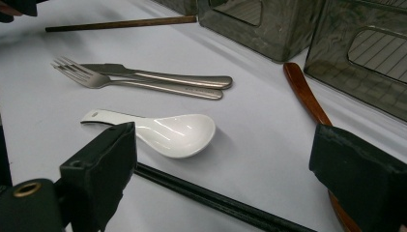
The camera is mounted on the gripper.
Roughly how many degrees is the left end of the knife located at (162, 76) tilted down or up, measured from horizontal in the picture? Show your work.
Ends: left (82, 67); right (231, 85)
Result: up by 7°
